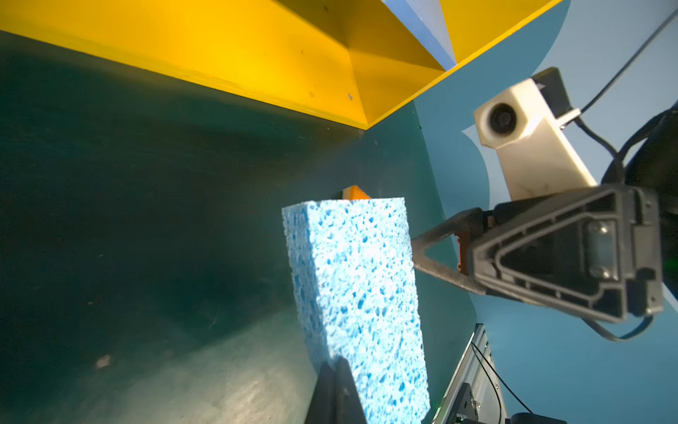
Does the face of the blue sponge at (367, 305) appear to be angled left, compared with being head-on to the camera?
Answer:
nope
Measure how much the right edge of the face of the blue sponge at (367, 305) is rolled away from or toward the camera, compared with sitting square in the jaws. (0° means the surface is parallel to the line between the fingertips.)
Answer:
away by 37°
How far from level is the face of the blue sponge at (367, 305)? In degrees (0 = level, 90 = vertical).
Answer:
10°
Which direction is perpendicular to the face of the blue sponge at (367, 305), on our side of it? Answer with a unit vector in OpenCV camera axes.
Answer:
[0.62, -0.19, -0.76]
